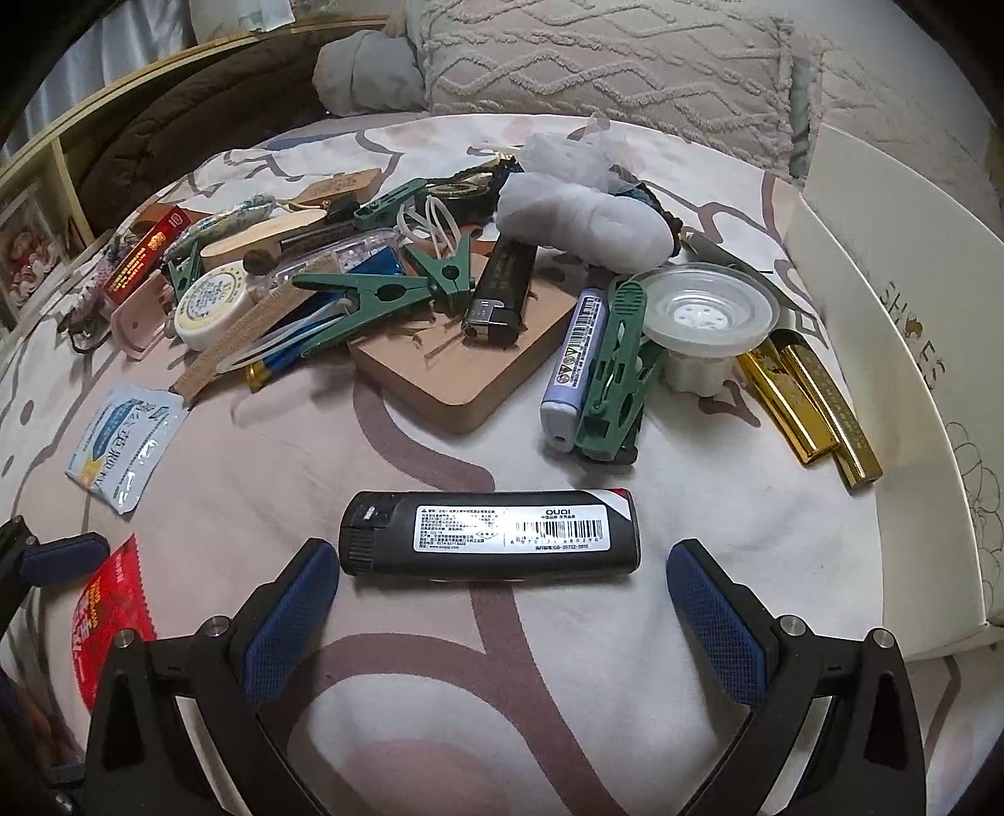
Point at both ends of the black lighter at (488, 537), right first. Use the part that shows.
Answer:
(640, 530) and (337, 533)
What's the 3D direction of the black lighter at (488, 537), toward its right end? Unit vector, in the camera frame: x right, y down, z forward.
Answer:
[1.00, -0.02, 0.00]
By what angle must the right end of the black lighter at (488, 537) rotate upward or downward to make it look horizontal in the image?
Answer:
turn it down by 1 degree
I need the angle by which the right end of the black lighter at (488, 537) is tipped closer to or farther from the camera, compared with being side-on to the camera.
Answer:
closer by 3 degrees
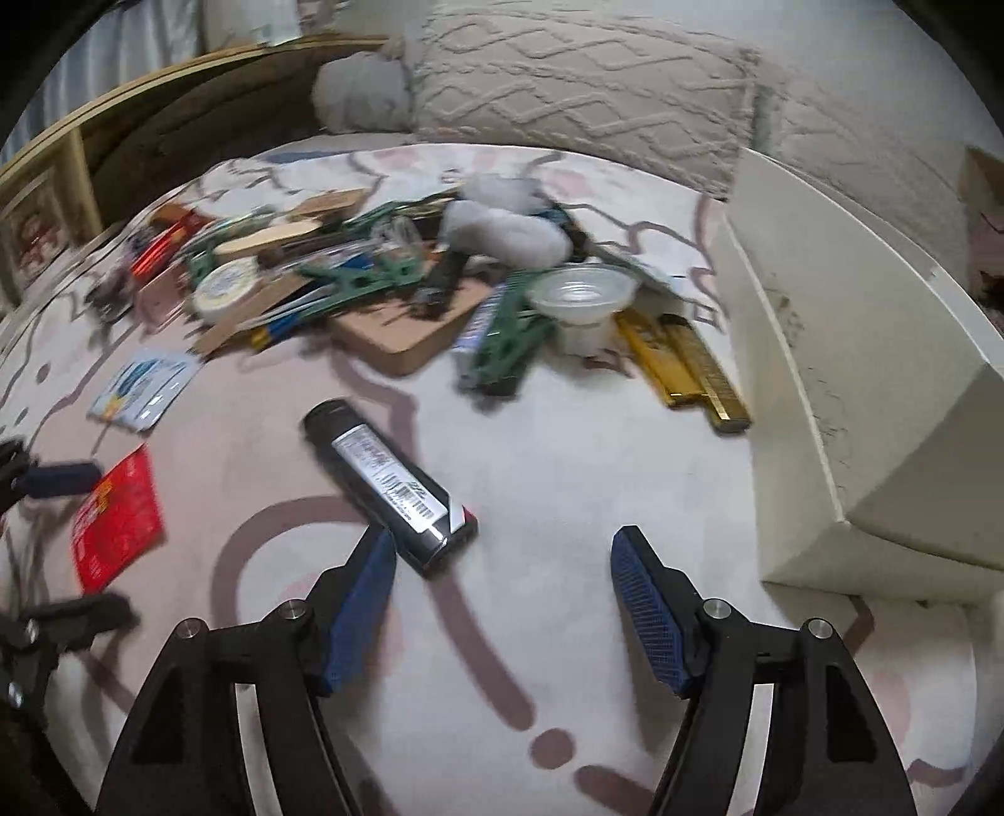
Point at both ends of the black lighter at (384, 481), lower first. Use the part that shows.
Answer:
(456, 553) and (315, 405)
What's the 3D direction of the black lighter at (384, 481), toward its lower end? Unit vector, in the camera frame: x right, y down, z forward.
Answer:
[0.74, 0.53, -0.42]
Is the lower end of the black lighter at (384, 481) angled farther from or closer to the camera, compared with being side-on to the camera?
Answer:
closer
